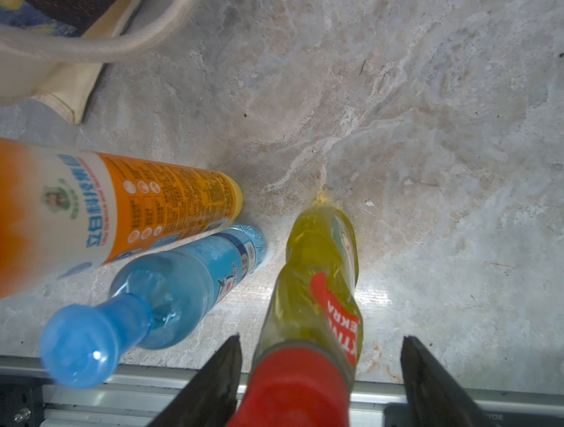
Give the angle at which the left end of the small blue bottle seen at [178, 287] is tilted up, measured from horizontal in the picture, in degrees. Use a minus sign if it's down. -33
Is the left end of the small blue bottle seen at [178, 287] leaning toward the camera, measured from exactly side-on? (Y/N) Y
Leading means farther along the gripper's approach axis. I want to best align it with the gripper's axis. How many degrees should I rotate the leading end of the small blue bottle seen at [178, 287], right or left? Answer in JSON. {"turn": "left", "degrees": 8}
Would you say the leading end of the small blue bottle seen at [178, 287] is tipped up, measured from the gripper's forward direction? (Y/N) N
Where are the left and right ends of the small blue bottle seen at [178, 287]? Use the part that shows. [47, 371] and [261, 234]
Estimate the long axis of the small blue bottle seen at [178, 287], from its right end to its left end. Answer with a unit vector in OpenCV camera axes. (-0.32, 0.17, -0.93)
